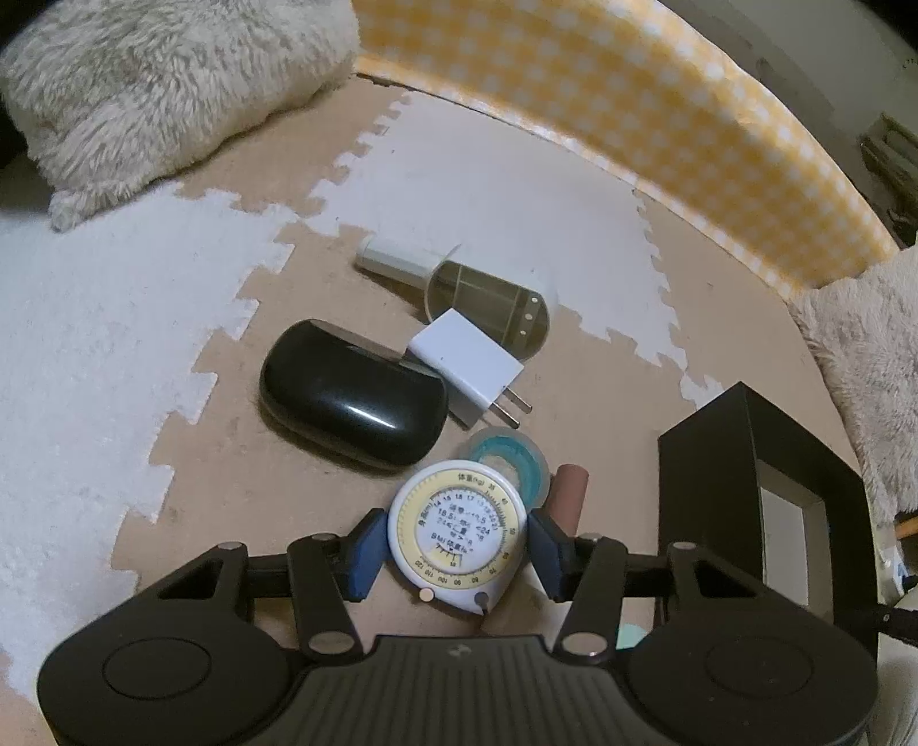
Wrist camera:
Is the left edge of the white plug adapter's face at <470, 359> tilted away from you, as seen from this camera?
no
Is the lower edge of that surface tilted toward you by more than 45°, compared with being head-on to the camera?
no
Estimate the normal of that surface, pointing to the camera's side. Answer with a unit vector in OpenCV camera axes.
[0.31, -0.52, -0.80]
